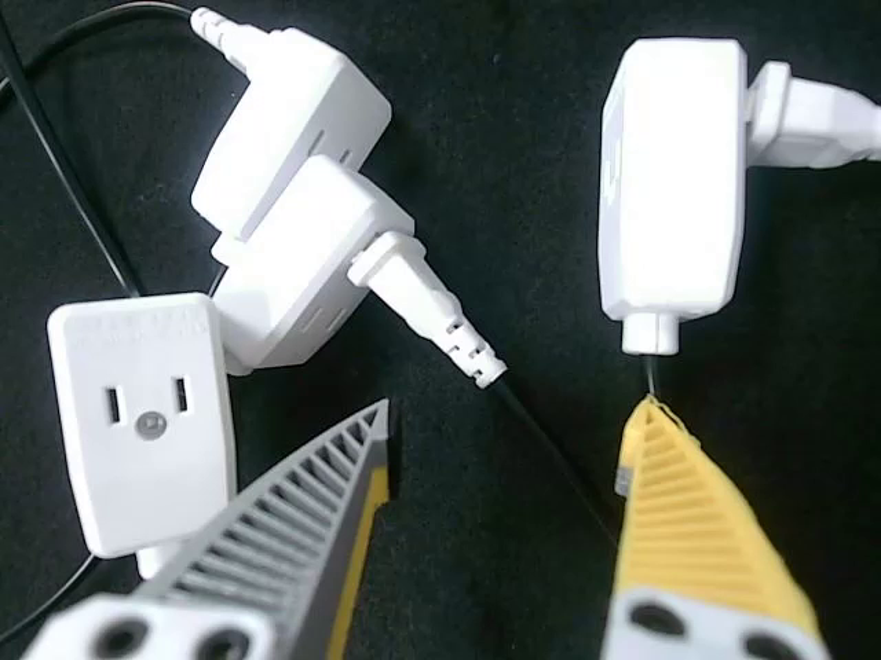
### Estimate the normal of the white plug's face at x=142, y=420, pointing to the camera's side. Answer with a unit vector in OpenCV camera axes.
x=0.40, y=-0.02, z=-0.92

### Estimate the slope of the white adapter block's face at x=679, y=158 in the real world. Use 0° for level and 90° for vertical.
1°

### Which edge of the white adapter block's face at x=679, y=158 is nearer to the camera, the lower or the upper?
The lower edge

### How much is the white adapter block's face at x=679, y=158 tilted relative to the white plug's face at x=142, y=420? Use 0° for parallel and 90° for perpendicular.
42°

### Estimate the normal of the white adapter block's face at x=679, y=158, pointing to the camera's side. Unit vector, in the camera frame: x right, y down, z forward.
x=-0.30, y=-0.09, z=-0.95

